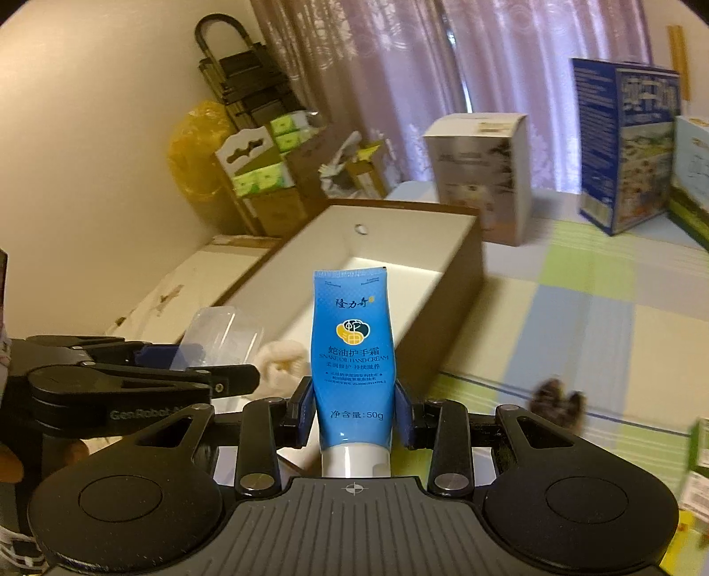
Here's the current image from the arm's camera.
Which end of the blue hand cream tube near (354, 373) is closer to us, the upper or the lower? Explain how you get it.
Ends: upper (348, 267); lower (359, 477)
Axis, lower to upper (right, down, forward): x=-0.04, y=-0.74, z=0.67
Result: Lower.
